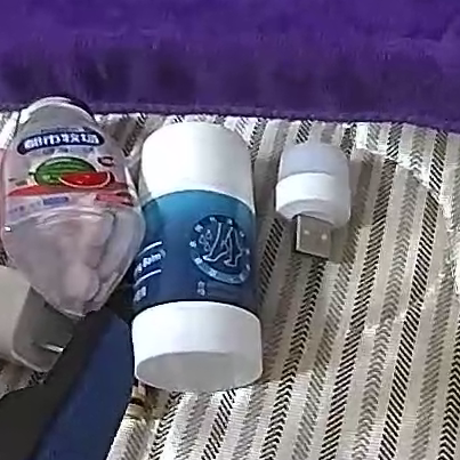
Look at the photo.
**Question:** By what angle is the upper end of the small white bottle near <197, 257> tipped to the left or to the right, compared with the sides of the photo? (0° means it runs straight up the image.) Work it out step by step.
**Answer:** Ends: upper <200, 122>; lower <197, 391>
Result: To the right by 1°.

